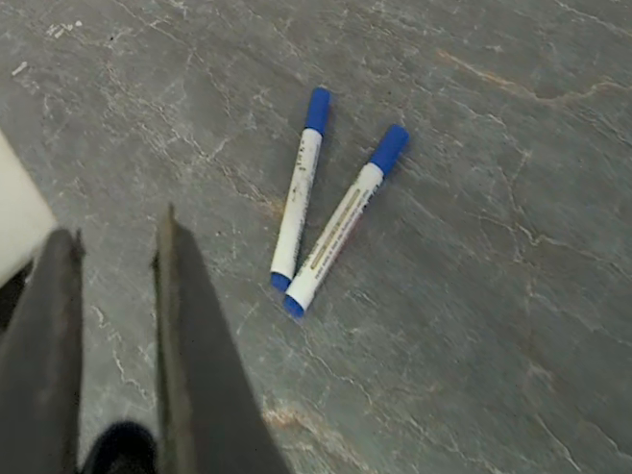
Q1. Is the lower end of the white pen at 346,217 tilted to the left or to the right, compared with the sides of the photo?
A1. Left

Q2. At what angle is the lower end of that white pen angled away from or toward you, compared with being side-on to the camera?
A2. Toward by 19 degrees

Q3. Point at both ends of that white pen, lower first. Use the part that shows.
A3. 287,311 and 402,127

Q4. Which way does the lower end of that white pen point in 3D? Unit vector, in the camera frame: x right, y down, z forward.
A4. (-0.58, 0.77, -0.28)

